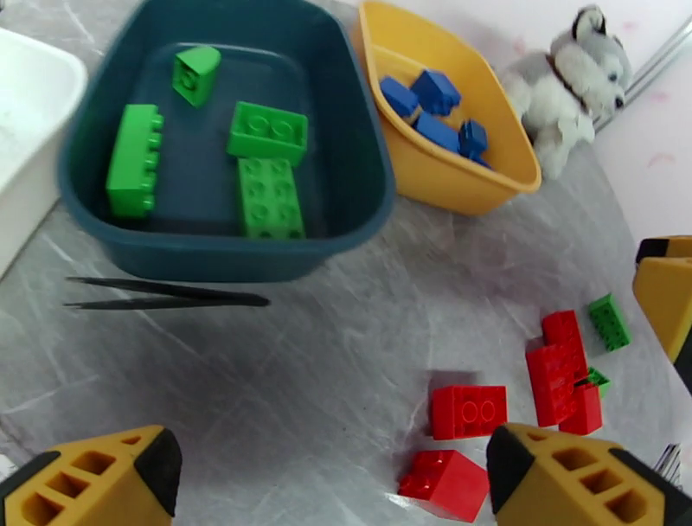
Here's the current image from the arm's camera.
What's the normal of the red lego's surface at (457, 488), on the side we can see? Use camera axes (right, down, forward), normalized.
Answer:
(0.39, -0.42, -0.82)
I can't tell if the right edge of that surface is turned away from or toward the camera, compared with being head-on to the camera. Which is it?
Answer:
Away from the camera.
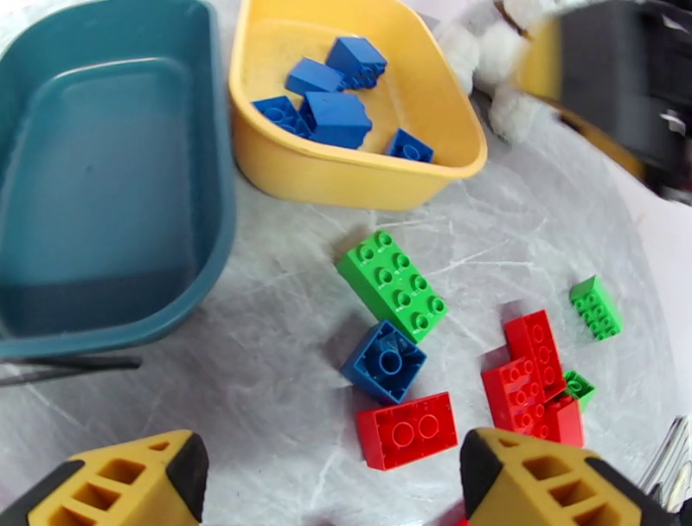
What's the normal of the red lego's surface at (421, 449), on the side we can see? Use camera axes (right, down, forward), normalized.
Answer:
(0.28, -0.37, -0.89)
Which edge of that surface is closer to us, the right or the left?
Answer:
The left edge.
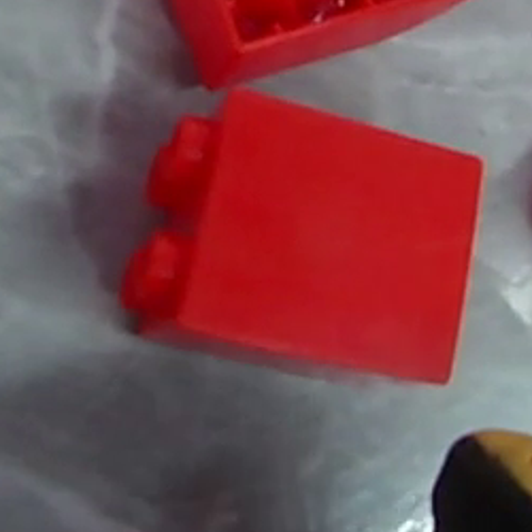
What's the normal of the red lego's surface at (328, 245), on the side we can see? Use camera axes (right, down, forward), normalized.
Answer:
(0.29, -0.10, -0.95)
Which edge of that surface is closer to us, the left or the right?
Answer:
The left edge.
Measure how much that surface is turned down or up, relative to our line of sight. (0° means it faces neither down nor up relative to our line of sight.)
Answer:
8 deg up.
